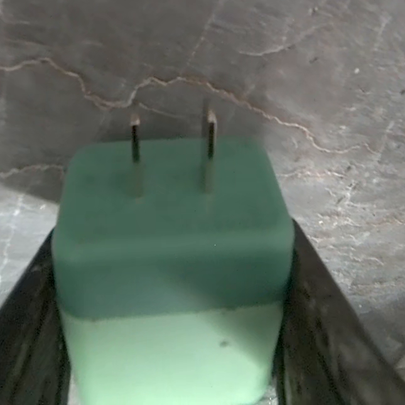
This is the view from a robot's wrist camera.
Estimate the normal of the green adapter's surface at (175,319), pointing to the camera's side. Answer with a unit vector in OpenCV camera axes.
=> x=0.14, y=0.71, z=-0.69
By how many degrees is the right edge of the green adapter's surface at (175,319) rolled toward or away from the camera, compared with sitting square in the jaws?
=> away by 5°
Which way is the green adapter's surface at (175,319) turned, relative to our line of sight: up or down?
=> down
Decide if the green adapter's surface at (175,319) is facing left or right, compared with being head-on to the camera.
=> right
